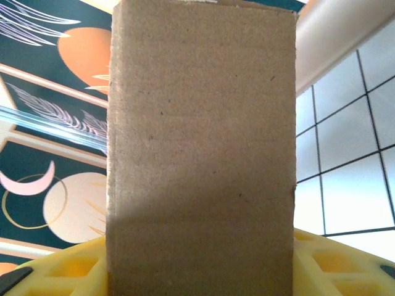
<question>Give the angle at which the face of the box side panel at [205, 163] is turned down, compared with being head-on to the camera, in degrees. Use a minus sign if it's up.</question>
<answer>3</answer>
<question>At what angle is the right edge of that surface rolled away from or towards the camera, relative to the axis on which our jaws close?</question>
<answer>5° away</answer>
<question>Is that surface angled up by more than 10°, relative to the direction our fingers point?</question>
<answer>yes</answer>
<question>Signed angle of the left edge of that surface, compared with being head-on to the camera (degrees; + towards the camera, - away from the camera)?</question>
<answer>6</answer>
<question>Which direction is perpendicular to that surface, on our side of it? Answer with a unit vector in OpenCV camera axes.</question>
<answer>(0.07, 0.00, -1.00)</answer>
